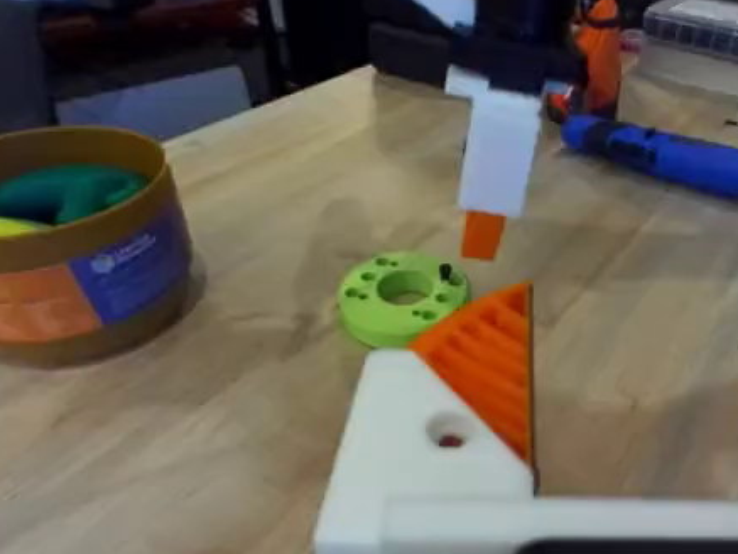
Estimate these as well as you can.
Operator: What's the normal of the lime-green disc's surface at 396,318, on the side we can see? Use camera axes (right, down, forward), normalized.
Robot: [-0.11, -0.79, -0.61]
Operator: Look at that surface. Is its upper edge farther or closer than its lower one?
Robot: Farther
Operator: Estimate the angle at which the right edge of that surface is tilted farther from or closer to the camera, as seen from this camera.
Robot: Closer to the camera by 8 degrees
